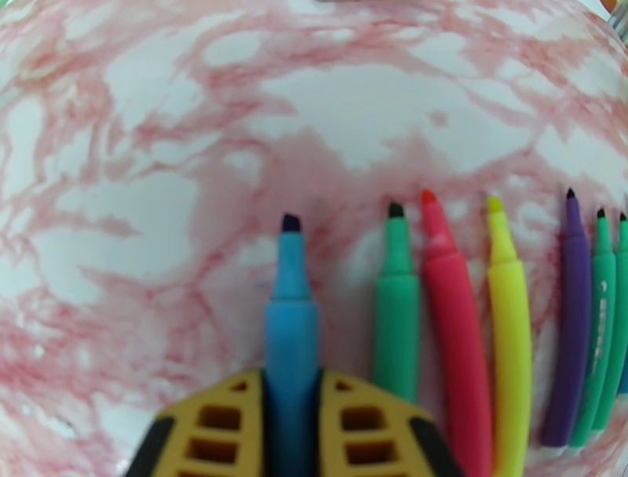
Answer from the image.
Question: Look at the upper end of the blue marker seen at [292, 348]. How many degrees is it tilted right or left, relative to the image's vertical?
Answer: 0°.

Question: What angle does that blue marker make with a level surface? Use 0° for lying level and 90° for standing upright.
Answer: 3°.

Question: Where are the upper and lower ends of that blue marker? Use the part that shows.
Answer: [292, 213] and [292, 476]

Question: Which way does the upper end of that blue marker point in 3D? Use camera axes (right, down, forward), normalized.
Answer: (-0.02, -0.96, 0.29)

